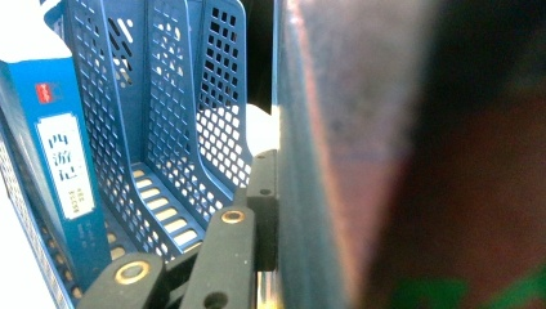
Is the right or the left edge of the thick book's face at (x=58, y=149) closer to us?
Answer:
Left.
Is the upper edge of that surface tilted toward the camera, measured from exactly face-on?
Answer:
Yes.
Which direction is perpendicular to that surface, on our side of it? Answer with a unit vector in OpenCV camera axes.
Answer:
x=0.76, y=0.51, z=-0.40
